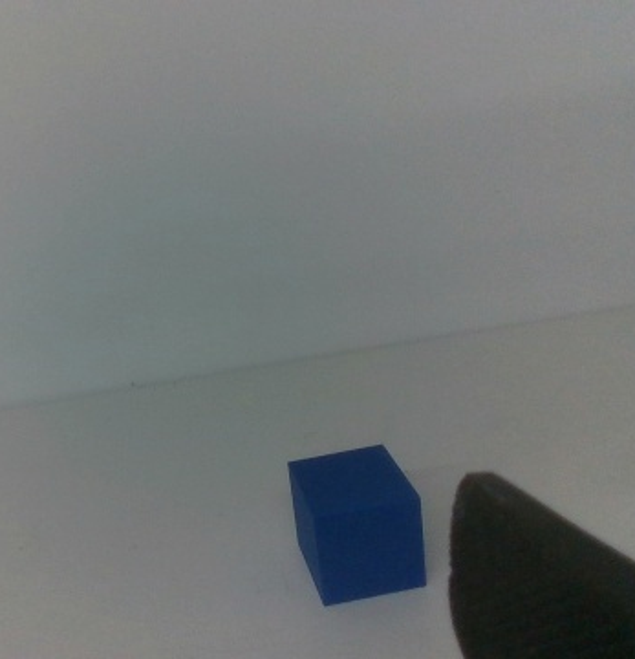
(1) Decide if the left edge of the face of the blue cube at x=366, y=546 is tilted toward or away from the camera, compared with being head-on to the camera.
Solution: toward the camera
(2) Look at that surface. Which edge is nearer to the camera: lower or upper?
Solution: the upper edge
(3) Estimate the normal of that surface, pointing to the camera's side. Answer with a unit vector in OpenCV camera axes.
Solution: x=0.25, y=0.40, z=-0.88
